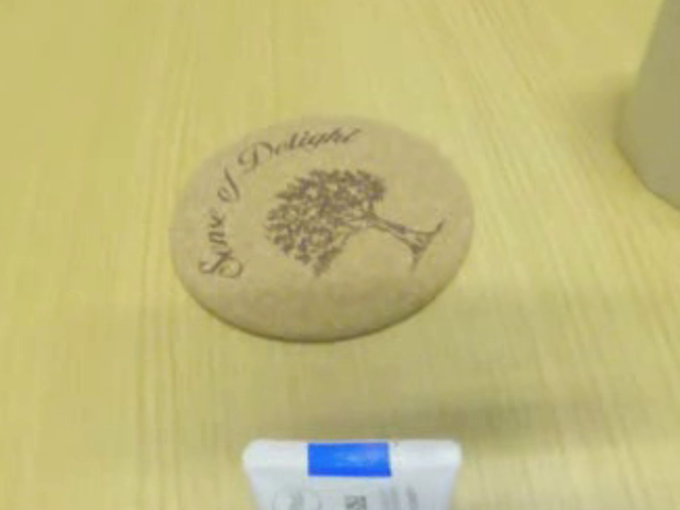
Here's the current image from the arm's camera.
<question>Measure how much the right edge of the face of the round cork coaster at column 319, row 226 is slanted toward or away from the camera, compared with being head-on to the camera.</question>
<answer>6° toward the camera.</answer>
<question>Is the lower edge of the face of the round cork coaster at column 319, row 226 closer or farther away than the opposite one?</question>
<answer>Closer.</answer>
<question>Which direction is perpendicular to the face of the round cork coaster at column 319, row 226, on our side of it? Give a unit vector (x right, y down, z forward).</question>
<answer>x=-0.06, y=-0.57, z=-0.82</answer>
